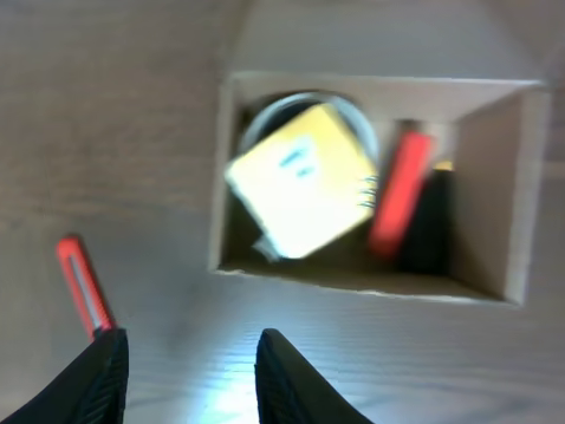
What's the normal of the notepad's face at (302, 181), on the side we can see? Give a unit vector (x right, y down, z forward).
(0.04, -0.03, -1.00)
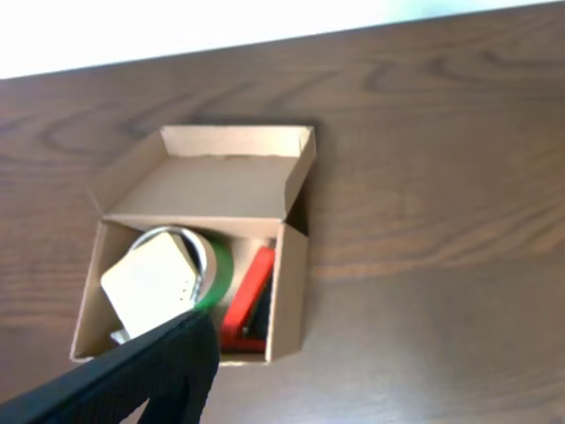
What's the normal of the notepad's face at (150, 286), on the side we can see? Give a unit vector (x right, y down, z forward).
(-0.26, -0.24, -0.93)
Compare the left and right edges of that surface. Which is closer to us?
the right edge
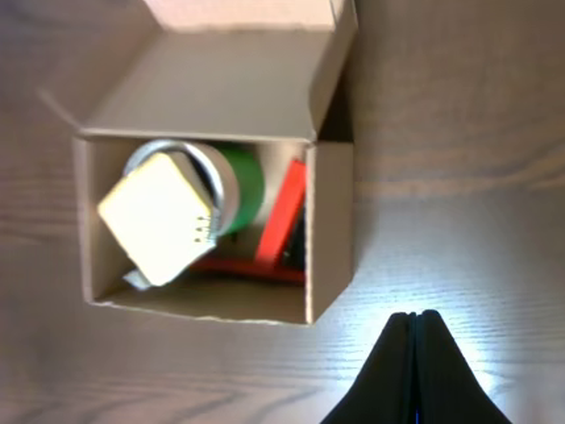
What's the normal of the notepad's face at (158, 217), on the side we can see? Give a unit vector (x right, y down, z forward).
(-0.37, 0.12, -0.92)
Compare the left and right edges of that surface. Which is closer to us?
the right edge
